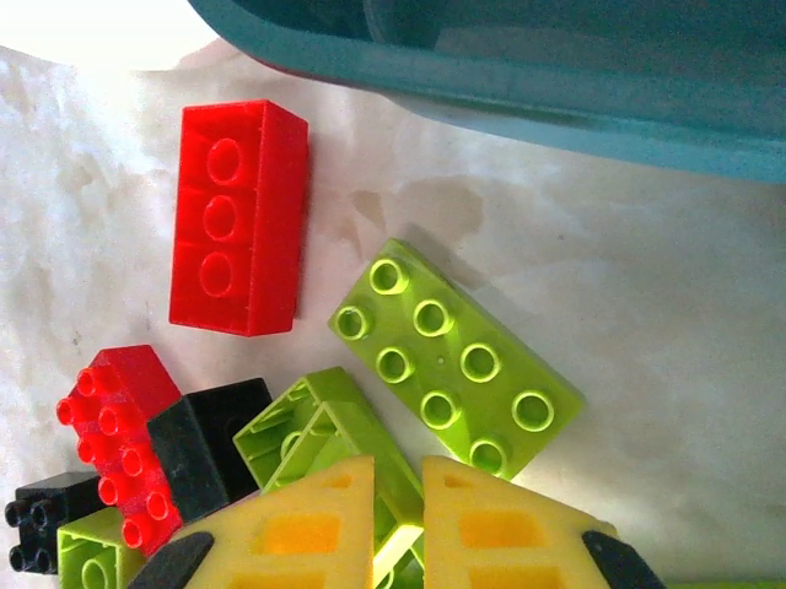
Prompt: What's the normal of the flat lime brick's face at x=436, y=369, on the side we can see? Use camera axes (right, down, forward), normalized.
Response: [-0.41, -0.03, -0.91]

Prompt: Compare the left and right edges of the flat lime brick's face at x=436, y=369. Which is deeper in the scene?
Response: left

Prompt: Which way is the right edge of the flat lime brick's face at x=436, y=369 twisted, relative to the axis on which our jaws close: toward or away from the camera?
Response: toward

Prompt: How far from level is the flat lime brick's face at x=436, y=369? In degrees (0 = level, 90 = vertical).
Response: 2 degrees

